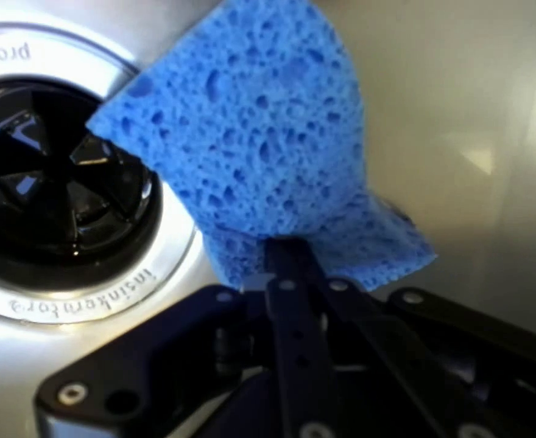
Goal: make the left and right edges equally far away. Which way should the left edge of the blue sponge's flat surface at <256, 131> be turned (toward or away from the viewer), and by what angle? Turn it 8° away from the viewer.
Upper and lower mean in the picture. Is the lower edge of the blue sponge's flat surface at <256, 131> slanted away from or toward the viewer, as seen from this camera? Away.
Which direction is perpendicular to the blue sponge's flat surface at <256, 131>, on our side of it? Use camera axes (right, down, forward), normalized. (0.14, 0.48, -0.87)
